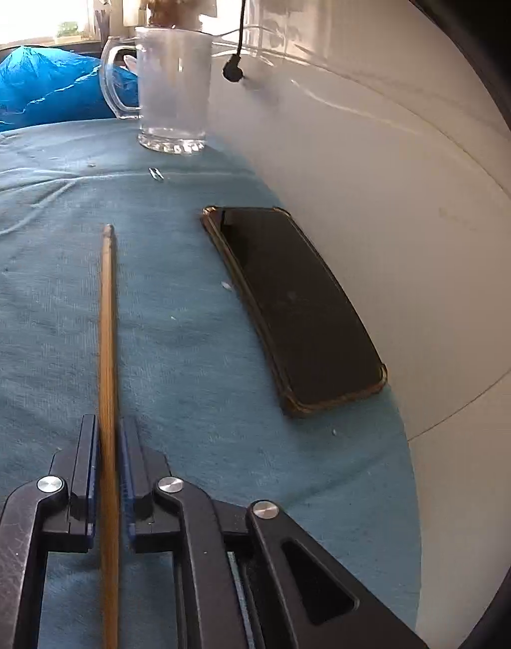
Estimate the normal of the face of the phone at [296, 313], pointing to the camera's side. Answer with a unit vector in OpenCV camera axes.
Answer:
(0.30, -0.57, -0.76)
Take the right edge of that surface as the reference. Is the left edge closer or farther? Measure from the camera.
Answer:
Closer
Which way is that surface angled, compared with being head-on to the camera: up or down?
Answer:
Up
